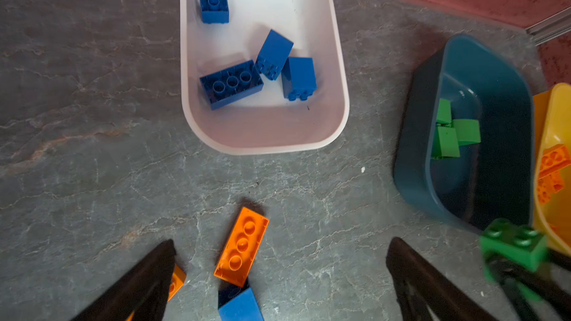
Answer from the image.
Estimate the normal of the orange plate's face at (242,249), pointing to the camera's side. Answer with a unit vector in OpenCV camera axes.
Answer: x=0.23, y=-0.16, z=-0.96
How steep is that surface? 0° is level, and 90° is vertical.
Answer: 5 degrees.
